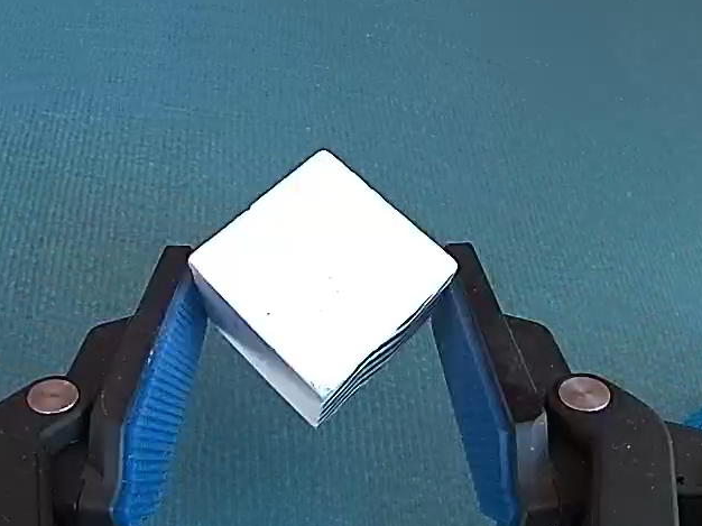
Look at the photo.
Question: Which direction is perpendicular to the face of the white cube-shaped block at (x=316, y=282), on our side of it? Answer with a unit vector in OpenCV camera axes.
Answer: x=0.09, y=-0.41, z=-0.91

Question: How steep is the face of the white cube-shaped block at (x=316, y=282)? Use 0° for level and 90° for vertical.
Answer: 8 deg.

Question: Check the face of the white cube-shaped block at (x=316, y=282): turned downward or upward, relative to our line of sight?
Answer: Upward.

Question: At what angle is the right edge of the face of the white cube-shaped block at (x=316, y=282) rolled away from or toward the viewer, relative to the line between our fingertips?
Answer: 2 deg away from the viewer.

